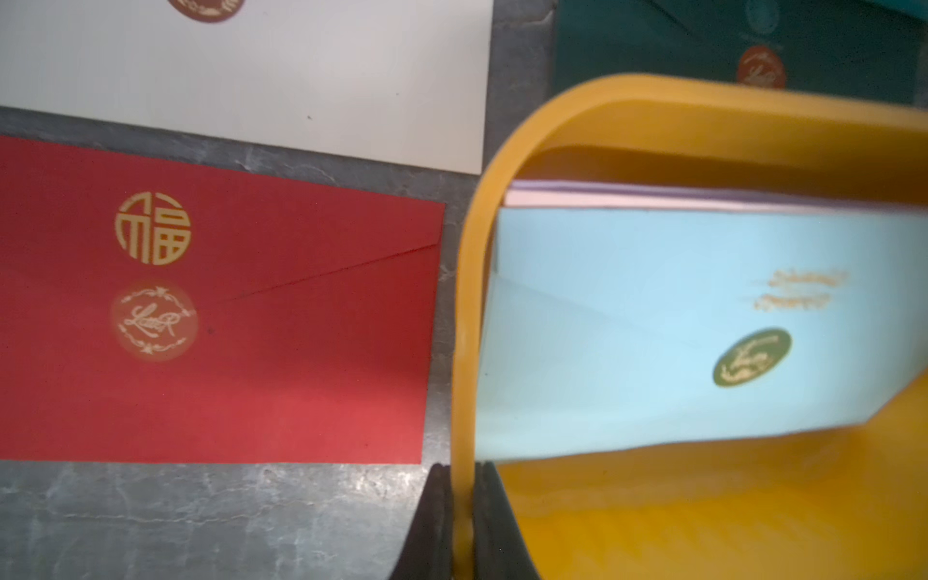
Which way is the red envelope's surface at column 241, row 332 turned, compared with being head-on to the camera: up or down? Down.
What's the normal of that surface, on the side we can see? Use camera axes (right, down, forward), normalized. [0.19, 0.07, -0.98]
